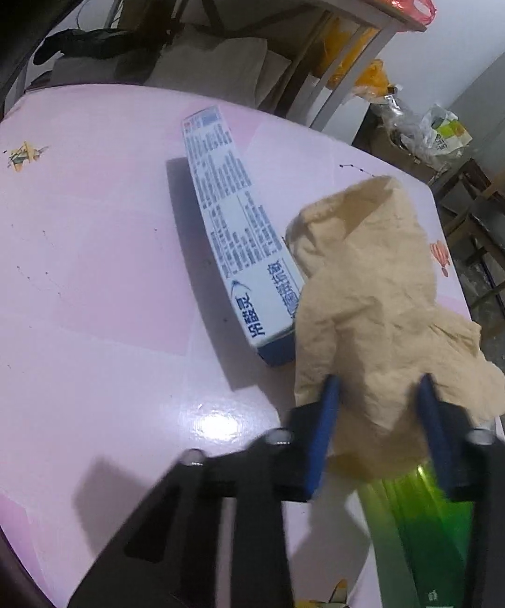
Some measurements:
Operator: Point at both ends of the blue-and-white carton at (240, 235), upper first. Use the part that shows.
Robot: (202, 109) and (293, 358)
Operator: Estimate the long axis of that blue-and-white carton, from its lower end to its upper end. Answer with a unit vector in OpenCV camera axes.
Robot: [-0.36, -0.84, 0.41]
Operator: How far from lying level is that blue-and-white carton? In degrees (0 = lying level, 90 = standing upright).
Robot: 0°
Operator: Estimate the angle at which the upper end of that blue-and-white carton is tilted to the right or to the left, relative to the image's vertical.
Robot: 20° to the left
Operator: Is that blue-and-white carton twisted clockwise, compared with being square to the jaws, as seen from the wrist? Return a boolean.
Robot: False
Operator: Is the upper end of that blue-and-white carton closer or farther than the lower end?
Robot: Farther
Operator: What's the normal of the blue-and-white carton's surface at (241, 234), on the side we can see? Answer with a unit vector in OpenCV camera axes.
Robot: [-0.28, -0.32, -0.91]
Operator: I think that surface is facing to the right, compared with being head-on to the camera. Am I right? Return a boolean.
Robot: False
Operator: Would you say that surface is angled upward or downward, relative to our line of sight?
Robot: Upward
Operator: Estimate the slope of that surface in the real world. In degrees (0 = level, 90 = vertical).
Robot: 30°
